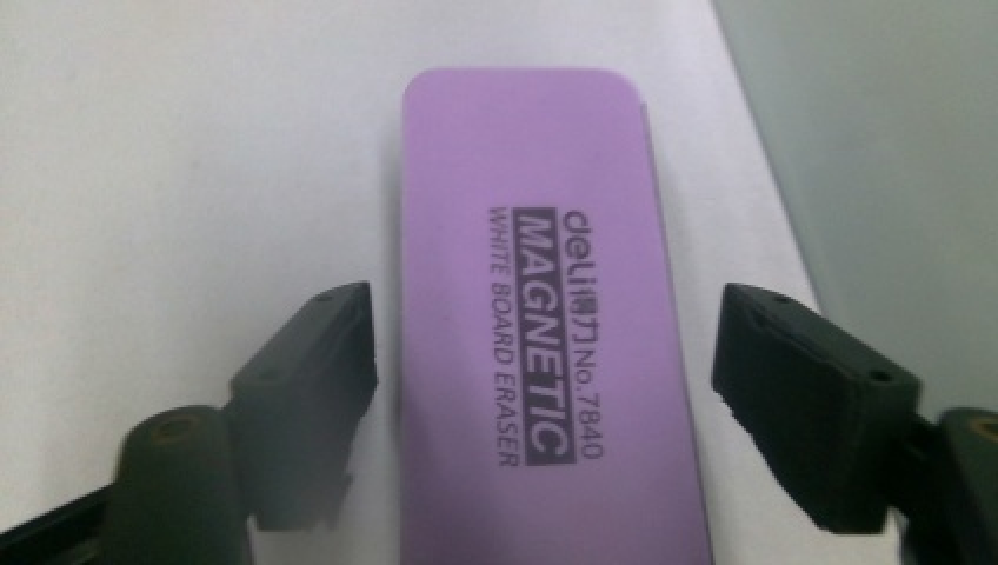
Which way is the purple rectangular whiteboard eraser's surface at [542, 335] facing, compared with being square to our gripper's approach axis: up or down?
Up.

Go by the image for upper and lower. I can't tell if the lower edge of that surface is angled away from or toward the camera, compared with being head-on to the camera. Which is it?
Toward.

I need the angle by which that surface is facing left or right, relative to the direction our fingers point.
3° right.

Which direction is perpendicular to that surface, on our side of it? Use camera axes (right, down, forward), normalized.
[0.05, -0.29, -0.96]

